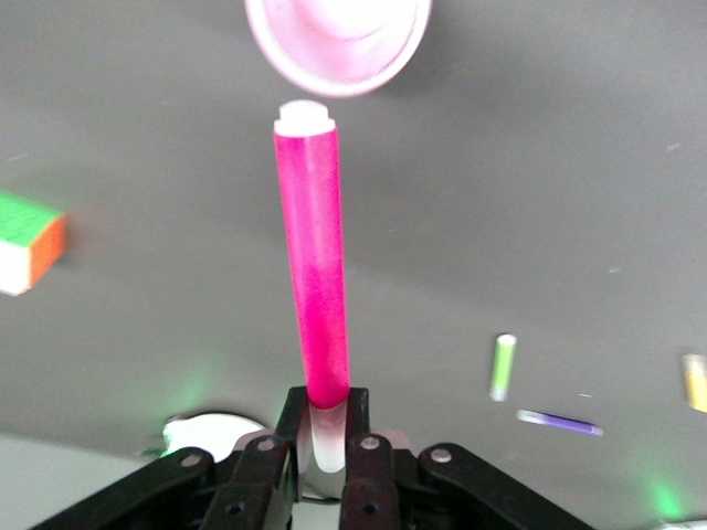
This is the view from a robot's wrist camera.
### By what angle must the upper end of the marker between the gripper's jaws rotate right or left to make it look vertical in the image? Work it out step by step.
Ends: upper (x=302, y=100); lower (x=335, y=471)
Result: Turn it right by 5°

